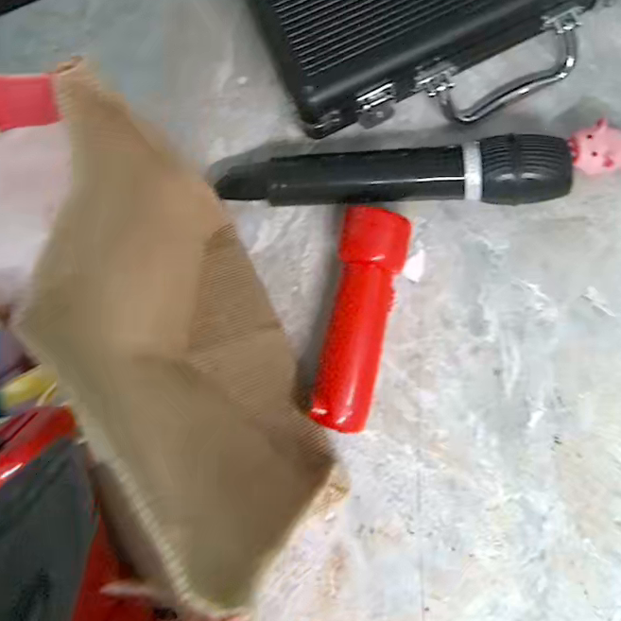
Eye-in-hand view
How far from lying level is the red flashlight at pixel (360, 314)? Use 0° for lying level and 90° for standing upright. 4°.
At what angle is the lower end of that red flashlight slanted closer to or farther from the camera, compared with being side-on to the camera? 1° closer.
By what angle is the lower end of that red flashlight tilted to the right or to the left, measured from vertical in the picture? 11° left.
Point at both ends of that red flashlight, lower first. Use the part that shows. (337, 431) and (380, 209)
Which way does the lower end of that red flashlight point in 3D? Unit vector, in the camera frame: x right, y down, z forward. [-0.22, 0.98, -0.01]
